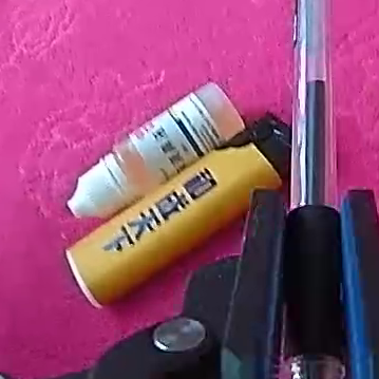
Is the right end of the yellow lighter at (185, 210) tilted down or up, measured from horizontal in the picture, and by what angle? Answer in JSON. {"direction": "up", "degrees": 36}
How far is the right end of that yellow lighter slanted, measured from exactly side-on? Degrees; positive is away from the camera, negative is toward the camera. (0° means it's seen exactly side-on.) 0
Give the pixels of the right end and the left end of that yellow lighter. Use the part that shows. (291, 132) and (79, 287)
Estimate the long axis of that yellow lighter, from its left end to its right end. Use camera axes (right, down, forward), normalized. (0.81, -0.59, 0.02)
